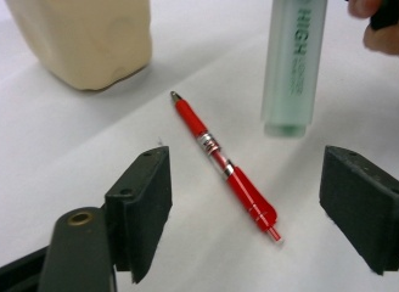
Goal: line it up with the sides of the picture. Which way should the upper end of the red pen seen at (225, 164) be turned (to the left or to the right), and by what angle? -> turn it 37° right
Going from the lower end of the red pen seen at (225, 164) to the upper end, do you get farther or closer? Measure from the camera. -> farther
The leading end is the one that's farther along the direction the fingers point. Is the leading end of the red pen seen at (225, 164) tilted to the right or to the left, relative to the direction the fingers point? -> left
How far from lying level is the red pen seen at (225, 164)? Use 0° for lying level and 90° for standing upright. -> 0°
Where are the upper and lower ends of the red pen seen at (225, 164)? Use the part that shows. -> (170, 93) and (282, 239)
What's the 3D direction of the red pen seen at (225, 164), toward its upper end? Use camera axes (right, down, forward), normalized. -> [-0.51, -0.70, 0.50]
